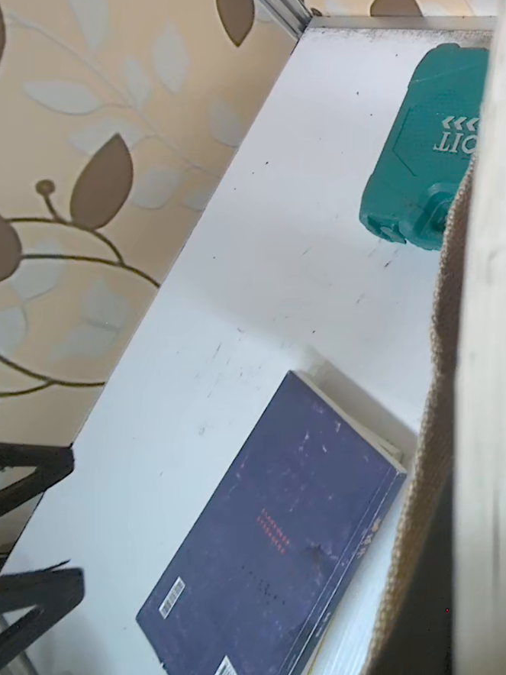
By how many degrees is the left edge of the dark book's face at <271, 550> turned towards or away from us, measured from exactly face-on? 44 degrees away from us
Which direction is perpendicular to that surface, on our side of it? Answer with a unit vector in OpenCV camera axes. [-0.72, -0.29, -0.64]
